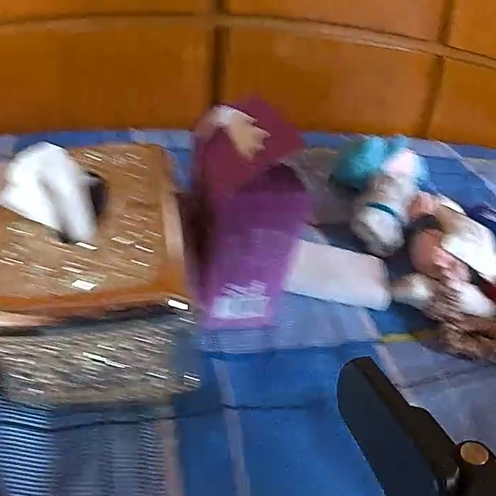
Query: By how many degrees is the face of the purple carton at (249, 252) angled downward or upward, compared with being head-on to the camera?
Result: 40 deg down
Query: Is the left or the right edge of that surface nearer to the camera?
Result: left
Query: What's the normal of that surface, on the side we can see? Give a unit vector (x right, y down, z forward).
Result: [0.29, 0.60, -0.74]
